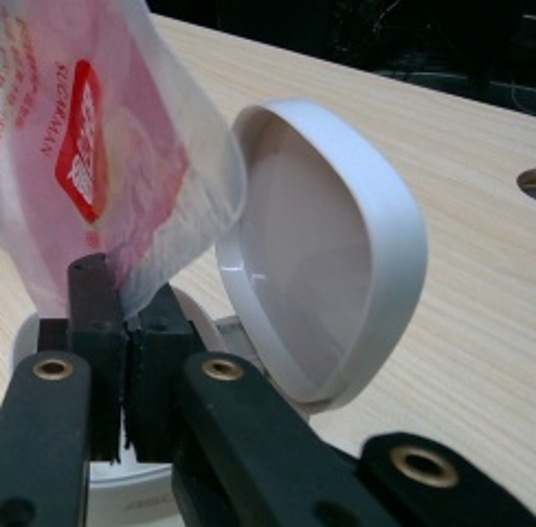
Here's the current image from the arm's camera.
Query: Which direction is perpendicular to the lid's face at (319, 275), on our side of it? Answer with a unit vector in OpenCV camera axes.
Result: [-0.92, 0.08, -0.38]
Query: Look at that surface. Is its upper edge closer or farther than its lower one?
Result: closer
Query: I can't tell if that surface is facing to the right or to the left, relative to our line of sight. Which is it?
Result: left
